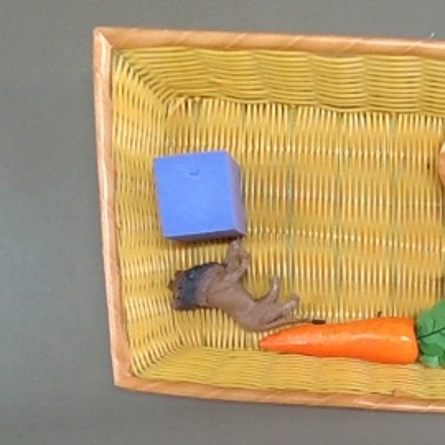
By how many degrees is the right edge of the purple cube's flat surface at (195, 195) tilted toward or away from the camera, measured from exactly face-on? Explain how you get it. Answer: Normal (right, down, forward): (-0.16, -0.13, -0.98)
Result: 11 degrees toward the camera
